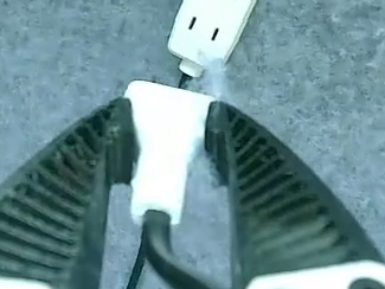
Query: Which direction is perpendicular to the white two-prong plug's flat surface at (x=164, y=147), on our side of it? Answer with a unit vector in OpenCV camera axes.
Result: (0.10, -0.58, -0.81)
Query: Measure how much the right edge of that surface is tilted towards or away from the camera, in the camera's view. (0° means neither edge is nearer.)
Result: 4° away from the camera
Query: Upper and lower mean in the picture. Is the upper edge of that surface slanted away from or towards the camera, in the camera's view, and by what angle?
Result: 35° away from the camera
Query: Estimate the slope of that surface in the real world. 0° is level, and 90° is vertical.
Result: 52°
